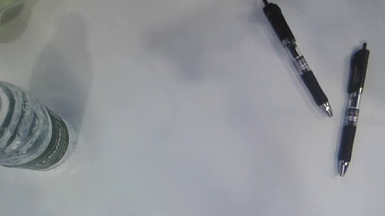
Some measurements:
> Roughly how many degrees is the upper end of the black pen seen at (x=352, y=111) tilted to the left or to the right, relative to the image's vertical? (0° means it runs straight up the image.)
to the right by 9°
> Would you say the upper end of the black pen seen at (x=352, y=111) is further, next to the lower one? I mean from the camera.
yes
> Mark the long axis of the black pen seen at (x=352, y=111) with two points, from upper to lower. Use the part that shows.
(x=362, y=43) and (x=342, y=176)
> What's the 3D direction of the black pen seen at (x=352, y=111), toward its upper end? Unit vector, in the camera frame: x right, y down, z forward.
x=0.19, y=-0.95, z=0.25
